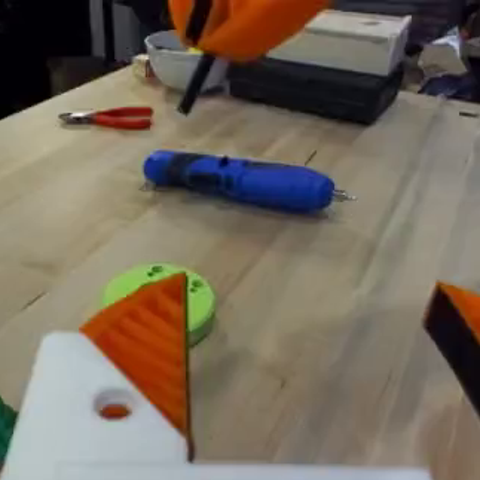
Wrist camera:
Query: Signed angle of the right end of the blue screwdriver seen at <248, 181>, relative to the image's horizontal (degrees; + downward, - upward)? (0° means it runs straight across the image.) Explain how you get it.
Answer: Ends: right <355, 199>; left <144, 164>
Result: 10
